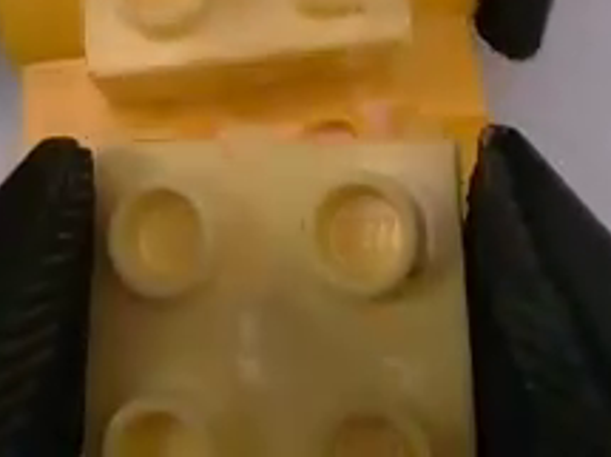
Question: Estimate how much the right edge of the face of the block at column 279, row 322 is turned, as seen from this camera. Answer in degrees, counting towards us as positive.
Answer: 4

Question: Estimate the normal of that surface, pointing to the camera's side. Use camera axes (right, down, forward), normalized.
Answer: x=-0.05, y=0.03, z=-1.00

